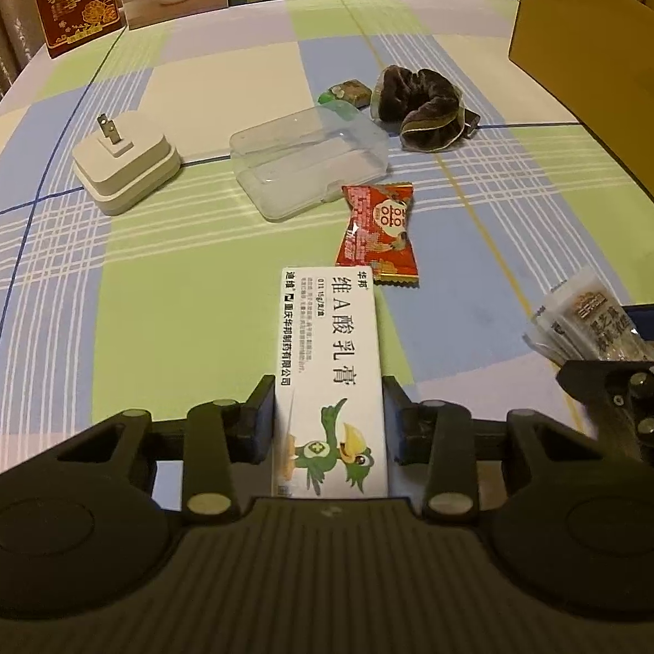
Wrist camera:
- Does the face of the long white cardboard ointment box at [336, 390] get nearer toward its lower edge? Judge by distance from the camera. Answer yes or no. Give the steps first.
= Normal (right, down, forward): (-0.01, -0.49, -0.87)
Result: Yes.
